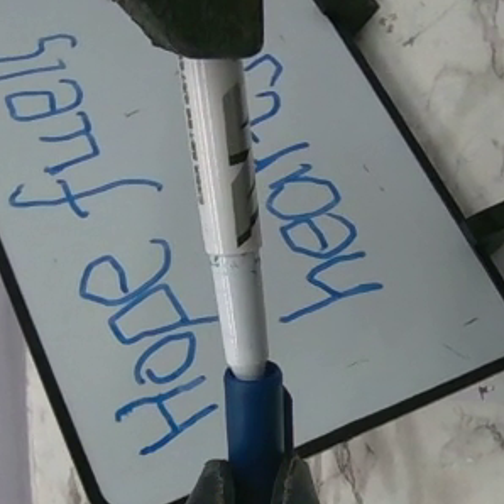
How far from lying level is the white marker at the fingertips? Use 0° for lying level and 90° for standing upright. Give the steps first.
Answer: Ends: upper 209,55; lower 248,380
Axis, lower to upper (right, down, forward): x=-0.10, y=-0.96, z=-0.27
Up: x=-0.72, y=-0.05, z=-0.69
Result: 18°.
